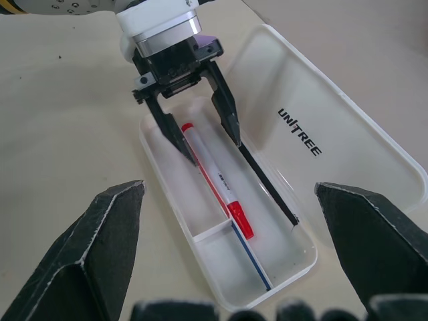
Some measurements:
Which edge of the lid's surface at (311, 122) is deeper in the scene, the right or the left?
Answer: Left
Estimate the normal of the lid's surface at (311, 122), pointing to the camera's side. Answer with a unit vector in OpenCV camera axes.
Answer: (-0.75, 0.07, -0.66)
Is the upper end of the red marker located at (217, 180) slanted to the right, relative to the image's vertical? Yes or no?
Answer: No
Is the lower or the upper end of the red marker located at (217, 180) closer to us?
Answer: Lower
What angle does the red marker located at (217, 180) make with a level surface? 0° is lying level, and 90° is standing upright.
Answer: 0°
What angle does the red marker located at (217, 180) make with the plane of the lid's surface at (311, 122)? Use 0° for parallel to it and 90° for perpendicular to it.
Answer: 1°
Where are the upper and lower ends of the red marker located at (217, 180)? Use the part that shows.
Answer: (184, 124) and (250, 238)
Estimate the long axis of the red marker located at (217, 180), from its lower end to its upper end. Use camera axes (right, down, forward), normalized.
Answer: (-0.46, -0.76, 0.46)
